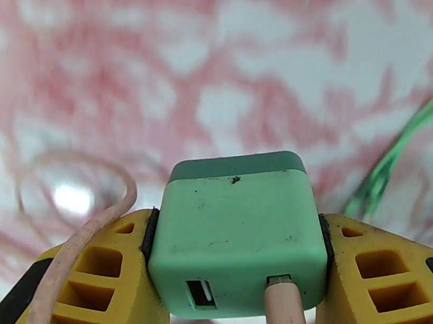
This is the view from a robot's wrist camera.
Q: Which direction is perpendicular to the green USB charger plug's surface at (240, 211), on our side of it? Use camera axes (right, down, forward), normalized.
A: (-0.15, -0.84, -0.53)
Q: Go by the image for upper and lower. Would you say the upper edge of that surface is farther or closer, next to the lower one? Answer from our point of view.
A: Farther.
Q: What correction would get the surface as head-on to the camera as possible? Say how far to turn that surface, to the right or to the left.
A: Turn it to the right by 11°.
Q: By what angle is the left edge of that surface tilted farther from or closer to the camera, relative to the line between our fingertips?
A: Farther from the camera by 8°.
